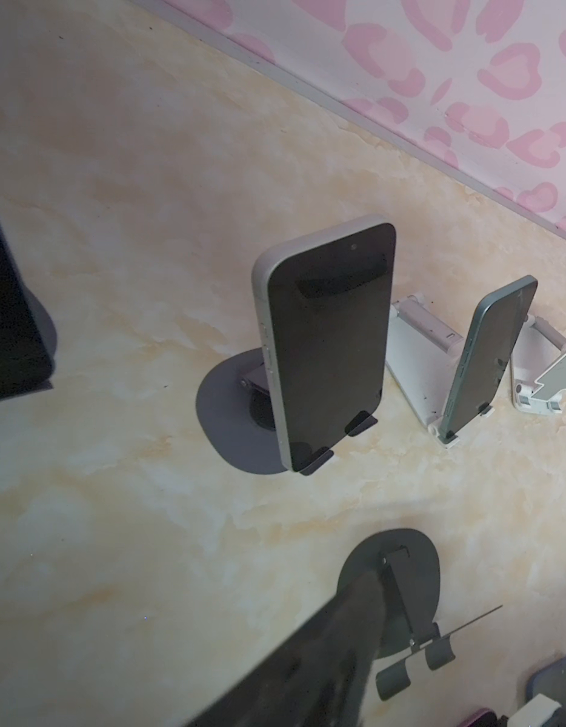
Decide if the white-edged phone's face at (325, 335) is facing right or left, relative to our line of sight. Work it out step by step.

Normal (right, down, forward): x=0.64, y=0.53, z=-0.56
Result: right

